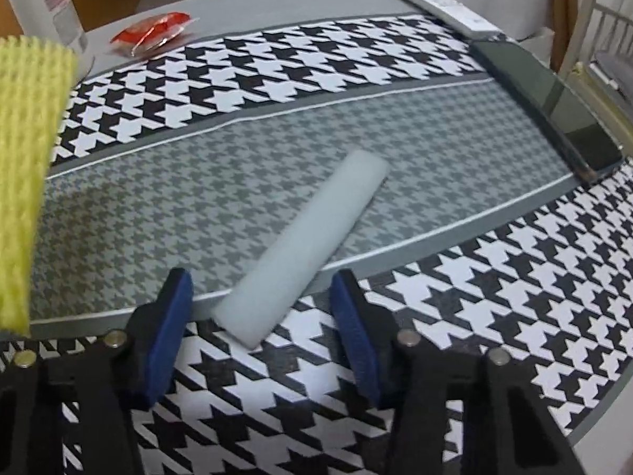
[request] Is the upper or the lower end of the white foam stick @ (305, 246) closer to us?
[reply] the lower end
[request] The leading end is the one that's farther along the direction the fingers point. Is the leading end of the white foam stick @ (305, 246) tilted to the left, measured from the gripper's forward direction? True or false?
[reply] false
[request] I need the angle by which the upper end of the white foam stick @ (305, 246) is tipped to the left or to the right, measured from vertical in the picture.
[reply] to the right by 38°
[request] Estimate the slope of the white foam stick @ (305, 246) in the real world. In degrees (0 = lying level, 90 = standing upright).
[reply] 1°
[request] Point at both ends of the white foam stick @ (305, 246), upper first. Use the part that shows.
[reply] (375, 153) and (231, 334)
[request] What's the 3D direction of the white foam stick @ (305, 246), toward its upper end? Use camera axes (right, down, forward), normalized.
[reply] [0.56, -0.72, 0.40]
